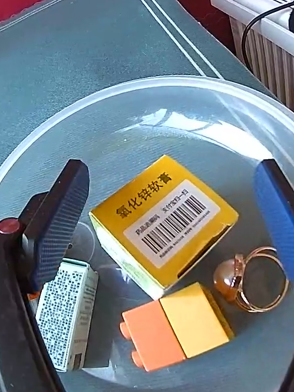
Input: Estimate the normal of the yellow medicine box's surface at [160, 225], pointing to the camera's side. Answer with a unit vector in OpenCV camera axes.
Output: (-0.01, -0.39, -0.92)
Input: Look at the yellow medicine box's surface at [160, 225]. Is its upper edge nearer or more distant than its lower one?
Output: More distant.
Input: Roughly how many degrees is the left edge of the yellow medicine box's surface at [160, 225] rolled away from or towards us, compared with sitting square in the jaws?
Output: 3° towards us.
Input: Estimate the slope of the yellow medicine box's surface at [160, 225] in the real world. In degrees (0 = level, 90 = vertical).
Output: 19°.
